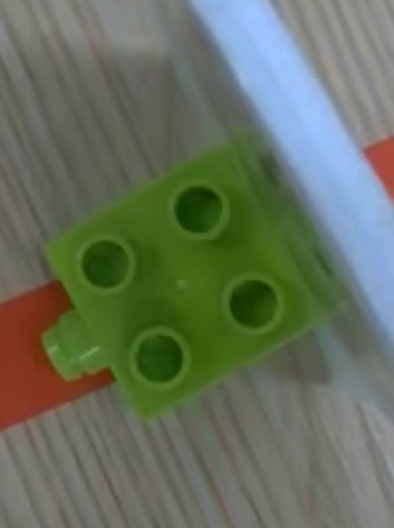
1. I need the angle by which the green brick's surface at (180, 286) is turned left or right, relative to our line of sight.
left by 1 degree
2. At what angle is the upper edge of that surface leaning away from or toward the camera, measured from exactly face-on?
toward by 2 degrees
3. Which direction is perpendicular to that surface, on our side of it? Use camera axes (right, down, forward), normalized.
[0.01, 0.01, -1.00]
